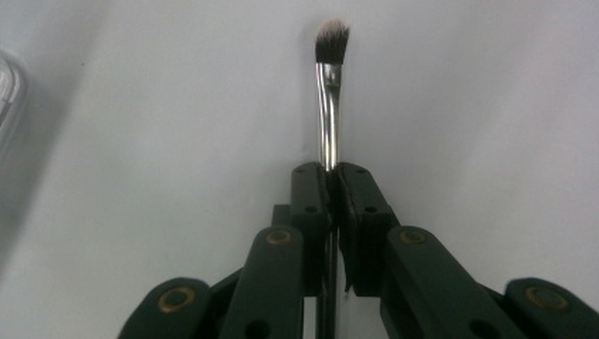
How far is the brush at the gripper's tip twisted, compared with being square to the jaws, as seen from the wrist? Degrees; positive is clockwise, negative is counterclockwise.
0

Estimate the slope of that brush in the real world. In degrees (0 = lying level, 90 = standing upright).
4°

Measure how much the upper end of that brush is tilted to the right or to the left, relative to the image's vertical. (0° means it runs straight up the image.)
Right by 1°

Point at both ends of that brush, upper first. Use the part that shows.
(330, 20) and (328, 171)

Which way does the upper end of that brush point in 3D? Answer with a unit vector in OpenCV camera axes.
[0.00, -0.98, -0.21]

